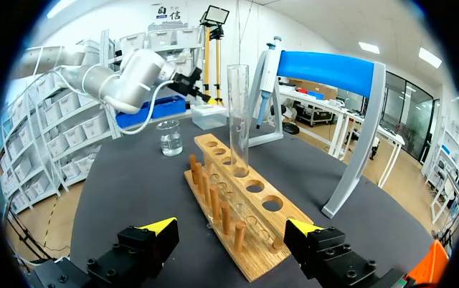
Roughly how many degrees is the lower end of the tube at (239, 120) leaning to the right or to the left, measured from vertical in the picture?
3 deg right
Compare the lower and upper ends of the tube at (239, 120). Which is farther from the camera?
lower
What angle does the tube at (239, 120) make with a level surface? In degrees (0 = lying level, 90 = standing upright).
87 deg
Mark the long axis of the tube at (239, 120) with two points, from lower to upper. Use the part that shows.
(241, 177) and (236, 64)
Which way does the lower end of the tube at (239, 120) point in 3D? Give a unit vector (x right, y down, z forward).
x=0.07, y=0.88, z=0.48
